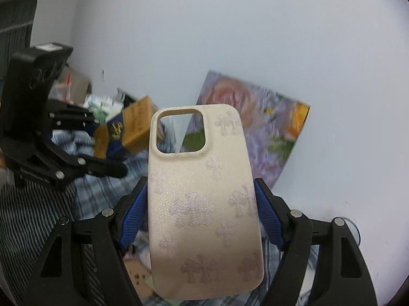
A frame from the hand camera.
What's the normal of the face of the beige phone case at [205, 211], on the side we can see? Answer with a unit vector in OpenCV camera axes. (0.02, -0.40, -0.92)
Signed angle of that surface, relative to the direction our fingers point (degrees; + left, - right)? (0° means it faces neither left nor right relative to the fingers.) 0
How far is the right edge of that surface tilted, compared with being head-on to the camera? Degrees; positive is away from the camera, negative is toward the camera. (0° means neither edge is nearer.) 2
